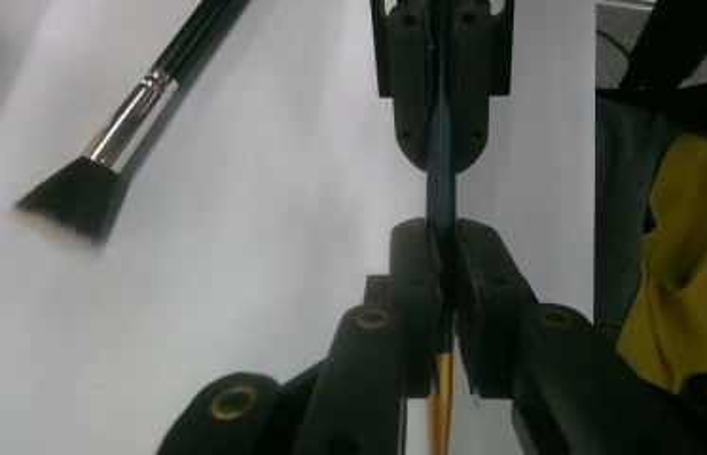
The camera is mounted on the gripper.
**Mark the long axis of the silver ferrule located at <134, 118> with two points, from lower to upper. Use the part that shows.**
<99, 163> and <168, 74>

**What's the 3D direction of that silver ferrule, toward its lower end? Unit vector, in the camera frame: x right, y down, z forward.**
(-0.43, 0.86, -0.28)

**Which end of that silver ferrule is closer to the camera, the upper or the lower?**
The lower end

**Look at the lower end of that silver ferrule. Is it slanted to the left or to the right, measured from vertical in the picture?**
To the left

